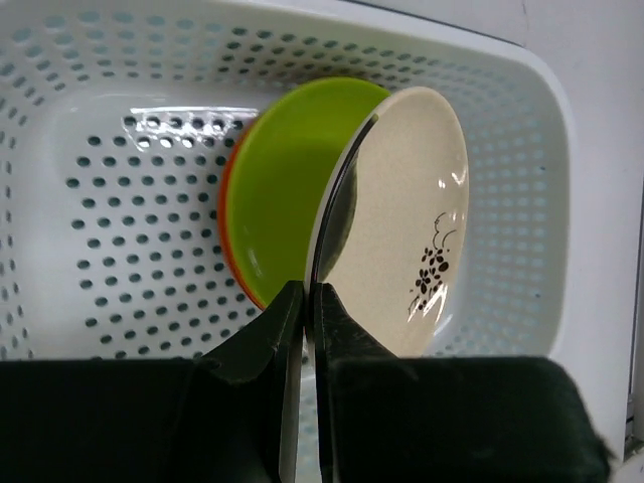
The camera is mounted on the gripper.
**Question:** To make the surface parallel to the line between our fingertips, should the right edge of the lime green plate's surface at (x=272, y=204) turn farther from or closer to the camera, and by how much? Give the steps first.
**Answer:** Normal (right, down, forward): x=0.55, y=0.11, z=-0.83
Line between the fingertips: x=1.00, y=-0.01, z=-0.01
Result: Turn it 34° closer to the camera.

